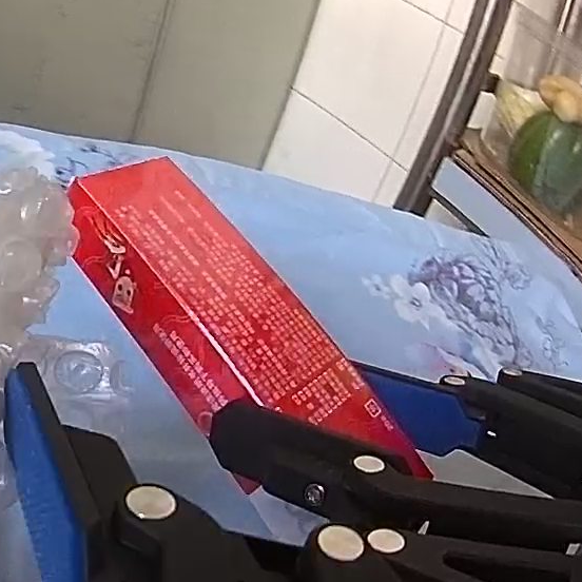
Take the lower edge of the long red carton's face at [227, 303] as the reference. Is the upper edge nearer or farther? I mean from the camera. Farther.
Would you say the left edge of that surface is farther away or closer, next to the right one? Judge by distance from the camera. Closer.
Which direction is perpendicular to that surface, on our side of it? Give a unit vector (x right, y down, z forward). x=0.48, y=-0.63, z=-0.61
